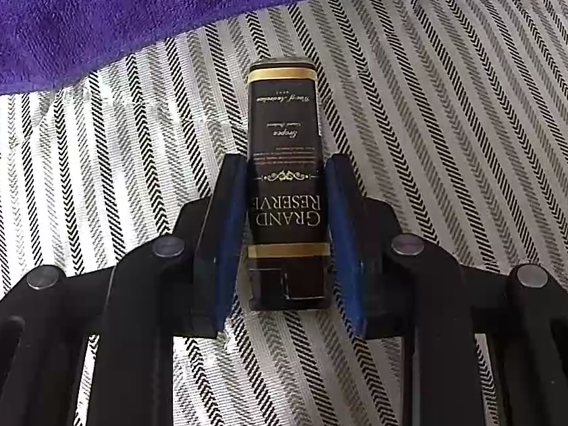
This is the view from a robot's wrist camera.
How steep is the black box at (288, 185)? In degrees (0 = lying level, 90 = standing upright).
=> 6 degrees
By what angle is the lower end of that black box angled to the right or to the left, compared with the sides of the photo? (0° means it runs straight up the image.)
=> to the right by 2 degrees
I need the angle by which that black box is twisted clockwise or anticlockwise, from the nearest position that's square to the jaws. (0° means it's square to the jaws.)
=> anticlockwise by 3 degrees
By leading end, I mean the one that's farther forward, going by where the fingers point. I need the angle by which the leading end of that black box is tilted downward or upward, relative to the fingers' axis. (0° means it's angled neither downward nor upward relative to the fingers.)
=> upward by 50 degrees
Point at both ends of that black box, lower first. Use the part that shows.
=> (293, 309) and (283, 61)
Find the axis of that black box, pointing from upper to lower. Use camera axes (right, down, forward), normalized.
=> x=0.04, y=1.00, z=-0.06
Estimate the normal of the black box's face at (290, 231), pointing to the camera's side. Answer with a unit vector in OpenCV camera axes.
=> x=0.07, y=0.00, z=-1.00
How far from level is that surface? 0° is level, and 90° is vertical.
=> 10 degrees
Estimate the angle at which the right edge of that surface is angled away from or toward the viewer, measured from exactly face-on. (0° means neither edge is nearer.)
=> away from the viewer by 5 degrees
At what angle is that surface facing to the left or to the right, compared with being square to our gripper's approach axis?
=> to the right by 4 degrees
